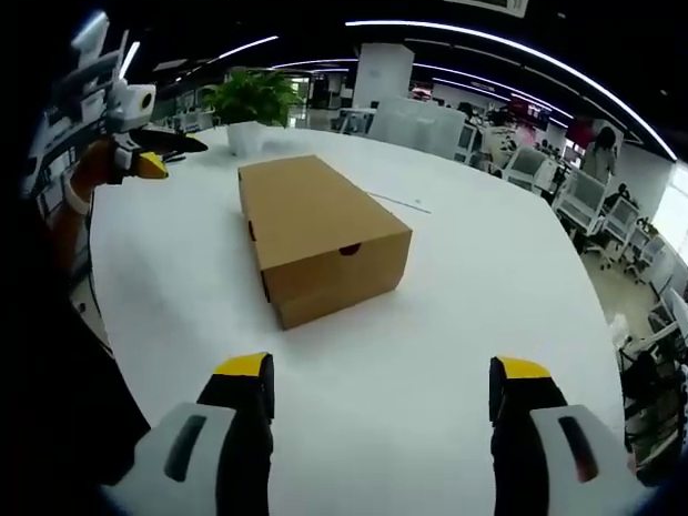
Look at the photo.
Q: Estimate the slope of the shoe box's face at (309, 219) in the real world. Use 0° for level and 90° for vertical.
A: 1 deg.
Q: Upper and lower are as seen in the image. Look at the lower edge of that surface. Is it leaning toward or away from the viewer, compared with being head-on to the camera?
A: Toward.
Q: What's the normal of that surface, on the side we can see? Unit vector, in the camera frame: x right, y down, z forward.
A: (0.04, -0.76, -0.65)
